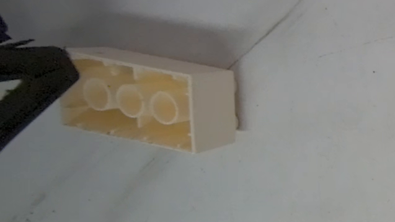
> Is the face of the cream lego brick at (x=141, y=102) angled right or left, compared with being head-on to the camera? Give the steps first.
Normal (right, down, forward): [-0.75, 0.16, -0.65]
Result: Left.
